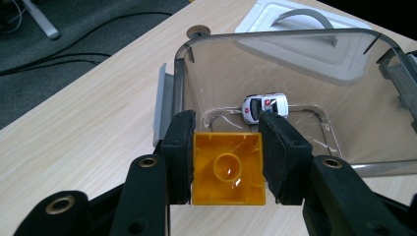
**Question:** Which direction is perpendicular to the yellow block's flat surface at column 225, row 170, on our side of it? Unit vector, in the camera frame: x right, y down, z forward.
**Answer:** x=0.04, y=-0.30, z=-0.95

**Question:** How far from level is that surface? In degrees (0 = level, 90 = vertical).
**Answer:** 13°

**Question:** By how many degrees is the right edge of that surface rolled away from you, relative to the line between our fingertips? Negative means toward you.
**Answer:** 2

